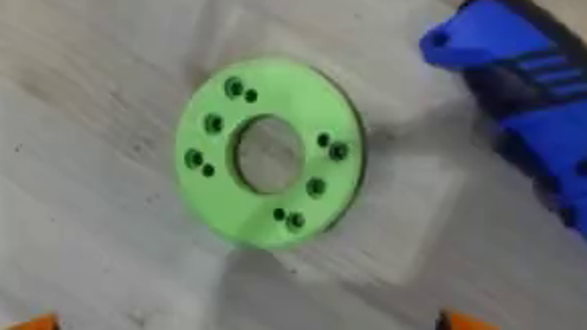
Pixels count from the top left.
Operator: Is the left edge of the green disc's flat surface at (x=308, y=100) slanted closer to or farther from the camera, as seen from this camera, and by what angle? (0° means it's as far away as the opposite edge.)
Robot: Farther by 7°
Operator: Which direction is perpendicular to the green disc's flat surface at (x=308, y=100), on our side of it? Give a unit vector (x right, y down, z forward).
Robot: [-0.13, 0.01, -0.99]
